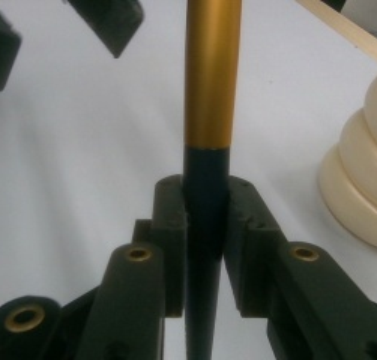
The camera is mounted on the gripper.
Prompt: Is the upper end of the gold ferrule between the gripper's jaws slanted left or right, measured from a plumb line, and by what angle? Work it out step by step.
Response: Ends: upper column 213, row 0; lower column 206, row 147
Axis, lower to upper (right, down, forward): (0.03, -0.93, -0.38)
Up: (0.14, -0.63, -0.77)
Result: 12 degrees left

